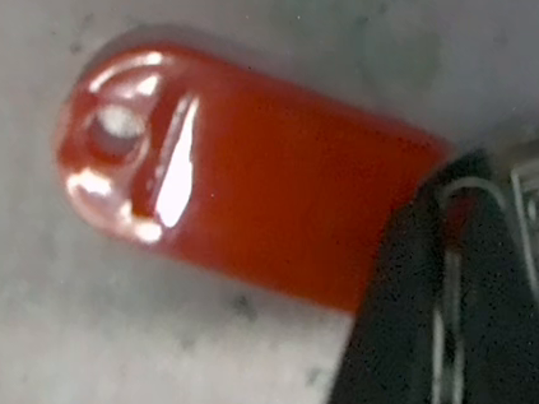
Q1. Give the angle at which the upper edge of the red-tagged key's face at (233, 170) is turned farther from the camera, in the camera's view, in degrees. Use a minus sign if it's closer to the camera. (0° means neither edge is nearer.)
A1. -31

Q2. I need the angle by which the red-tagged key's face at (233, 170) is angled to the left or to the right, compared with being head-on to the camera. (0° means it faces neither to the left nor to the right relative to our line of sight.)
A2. left by 12°

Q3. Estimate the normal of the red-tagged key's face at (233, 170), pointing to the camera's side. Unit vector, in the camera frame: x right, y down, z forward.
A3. [-0.15, 0.53, -0.83]

